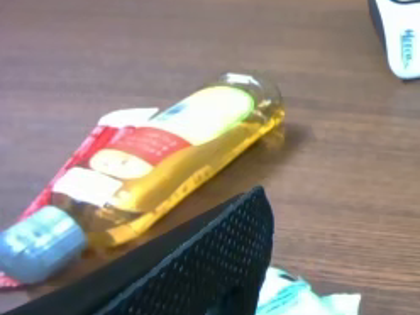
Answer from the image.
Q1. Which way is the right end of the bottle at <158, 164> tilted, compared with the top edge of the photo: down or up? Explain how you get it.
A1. Ends: right <272, 83>; left <4, 273>
Result: Up.

